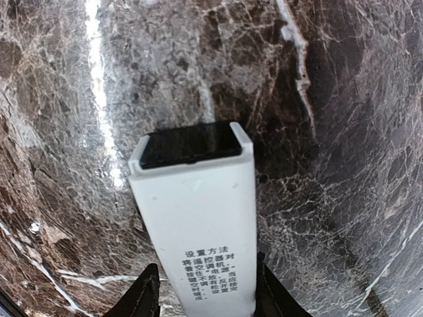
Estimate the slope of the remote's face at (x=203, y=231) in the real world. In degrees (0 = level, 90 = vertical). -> 2 degrees
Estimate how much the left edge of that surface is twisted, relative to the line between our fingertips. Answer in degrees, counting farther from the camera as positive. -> -3
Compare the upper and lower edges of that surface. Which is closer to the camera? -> Upper
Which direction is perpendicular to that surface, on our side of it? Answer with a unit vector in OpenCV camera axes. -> [0.07, 0.42, -0.91]
